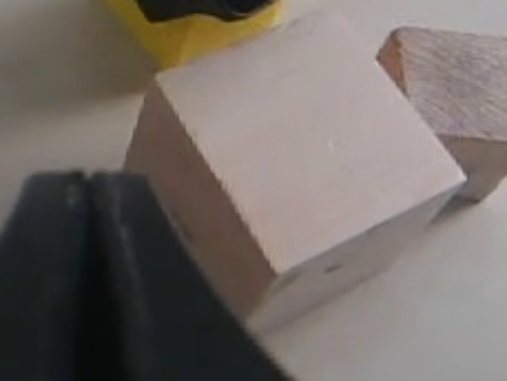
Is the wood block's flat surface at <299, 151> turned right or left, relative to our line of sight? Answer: right
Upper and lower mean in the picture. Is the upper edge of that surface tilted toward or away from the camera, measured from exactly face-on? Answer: away
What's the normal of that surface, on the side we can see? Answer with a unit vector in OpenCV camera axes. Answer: x=0.25, y=-0.42, z=-0.87
